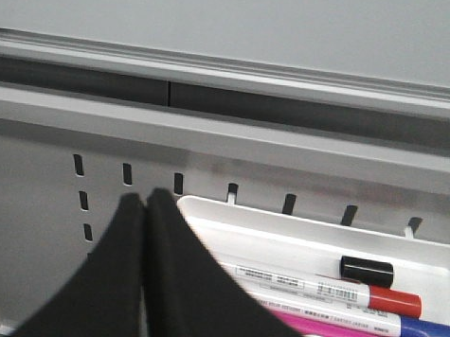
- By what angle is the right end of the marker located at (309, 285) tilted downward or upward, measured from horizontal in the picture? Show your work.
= Ends: right (421, 308); left (213, 264)
Result: 12 degrees down
